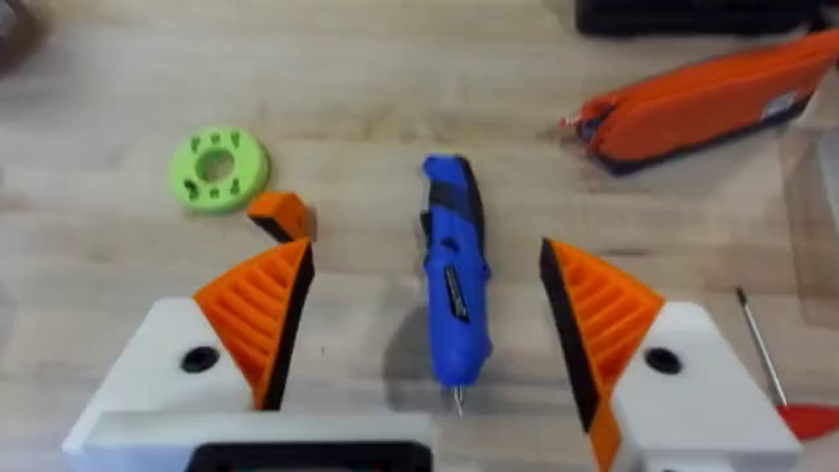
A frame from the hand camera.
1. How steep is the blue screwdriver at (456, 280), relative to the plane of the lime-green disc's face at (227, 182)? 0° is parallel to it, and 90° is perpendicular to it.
1 deg
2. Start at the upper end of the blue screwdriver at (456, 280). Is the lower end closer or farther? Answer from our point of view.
closer
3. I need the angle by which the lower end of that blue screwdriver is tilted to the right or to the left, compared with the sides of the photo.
to the right by 1 deg
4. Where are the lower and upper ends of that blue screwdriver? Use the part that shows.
(459, 415) and (454, 154)
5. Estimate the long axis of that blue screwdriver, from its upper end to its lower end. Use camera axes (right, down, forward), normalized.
x=-0.01, y=0.95, z=-0.32
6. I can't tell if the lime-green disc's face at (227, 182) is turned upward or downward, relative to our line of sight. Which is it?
upward
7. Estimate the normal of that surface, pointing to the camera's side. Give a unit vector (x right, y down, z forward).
x=-0.06, y=-0.31, z=-0.95
